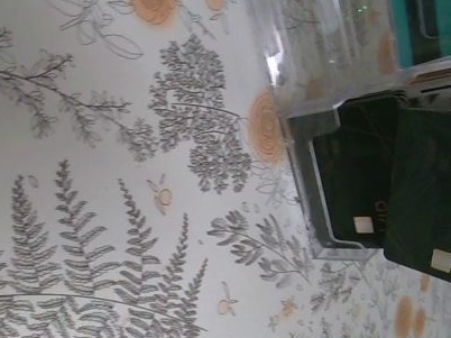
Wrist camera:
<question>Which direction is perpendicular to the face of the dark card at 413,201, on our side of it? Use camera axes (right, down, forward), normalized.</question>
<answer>x=-0.78, y=0.26, z=-0.56</answer>
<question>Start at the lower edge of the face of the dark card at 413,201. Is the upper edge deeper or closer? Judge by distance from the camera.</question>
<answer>Closer.</answer>
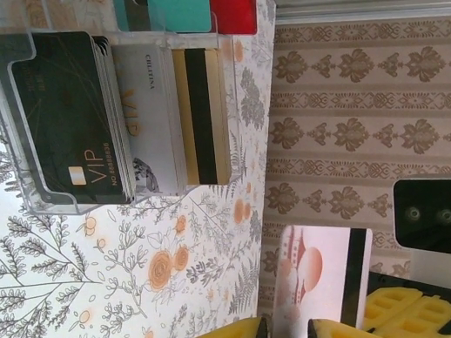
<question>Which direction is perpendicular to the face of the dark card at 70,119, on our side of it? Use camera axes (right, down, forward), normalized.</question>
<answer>x=-0.17, y=0.29, z=-0.94</answer>
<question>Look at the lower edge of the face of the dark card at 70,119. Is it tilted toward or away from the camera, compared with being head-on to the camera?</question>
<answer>Away from the camera.</answer>
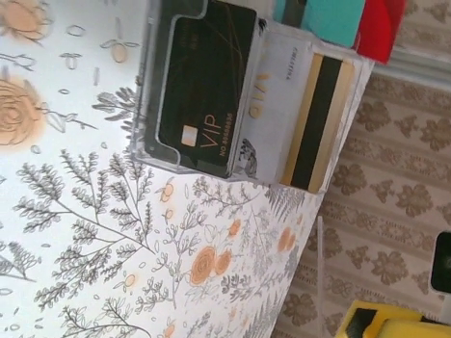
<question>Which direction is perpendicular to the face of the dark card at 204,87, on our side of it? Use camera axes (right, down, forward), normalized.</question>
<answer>x=-0.32, y=0.13, z=-0.94</answer>
